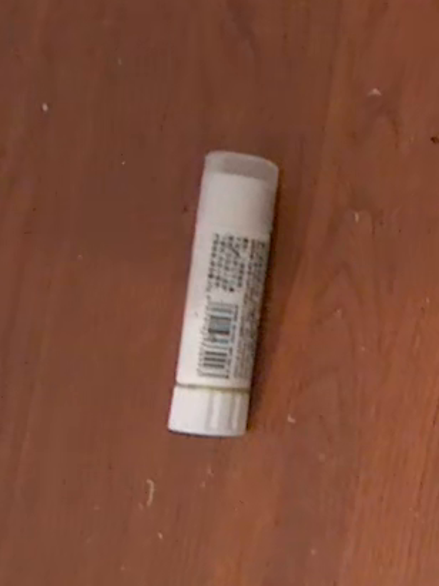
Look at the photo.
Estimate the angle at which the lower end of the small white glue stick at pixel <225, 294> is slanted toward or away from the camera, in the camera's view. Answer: toward by 3 degrees
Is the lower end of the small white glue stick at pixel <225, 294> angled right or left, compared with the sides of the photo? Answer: left
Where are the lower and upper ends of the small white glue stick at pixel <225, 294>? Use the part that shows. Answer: <203, 436> and <246, 153>
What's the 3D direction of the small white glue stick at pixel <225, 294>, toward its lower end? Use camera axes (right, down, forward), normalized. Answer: (-0.15, 0.99, -0.05)
